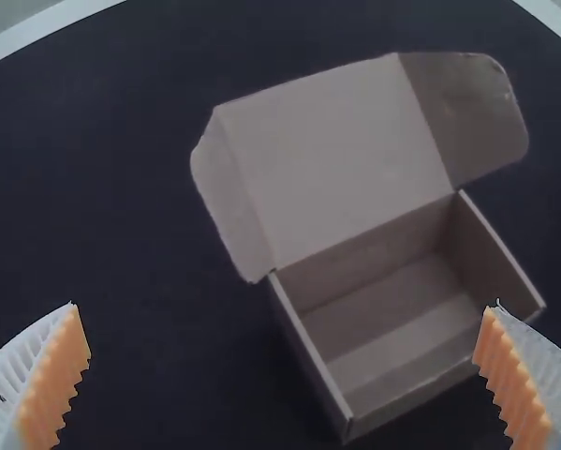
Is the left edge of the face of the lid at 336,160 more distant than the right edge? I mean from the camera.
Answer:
no
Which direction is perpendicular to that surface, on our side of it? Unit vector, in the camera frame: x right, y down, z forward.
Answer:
(0.20, 0.00, -0.98)
